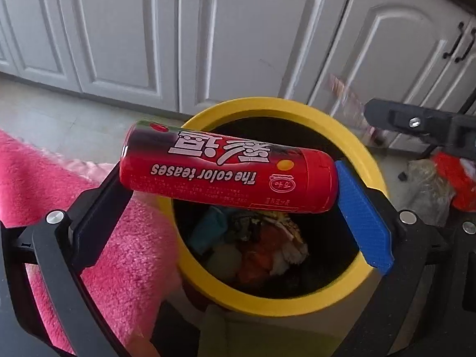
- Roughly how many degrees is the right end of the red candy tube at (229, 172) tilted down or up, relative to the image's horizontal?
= Down by 9 degrees
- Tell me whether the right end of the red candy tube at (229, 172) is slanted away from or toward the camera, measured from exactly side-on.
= Away from the camera
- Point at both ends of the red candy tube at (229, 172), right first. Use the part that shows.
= (338, 185) and (122, 150)
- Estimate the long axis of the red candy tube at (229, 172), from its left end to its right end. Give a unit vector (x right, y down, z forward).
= (0.97, 0.15, 0.21)
